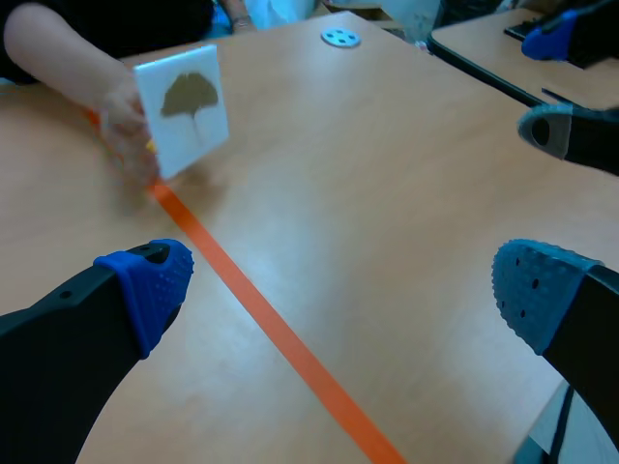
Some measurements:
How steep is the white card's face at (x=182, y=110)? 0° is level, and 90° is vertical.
79 degrees.
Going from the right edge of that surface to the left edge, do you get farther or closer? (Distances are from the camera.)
Closer.
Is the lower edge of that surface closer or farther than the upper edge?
Farther.
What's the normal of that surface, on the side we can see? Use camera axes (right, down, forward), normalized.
x=0.83, y=0.37, z=-0.41
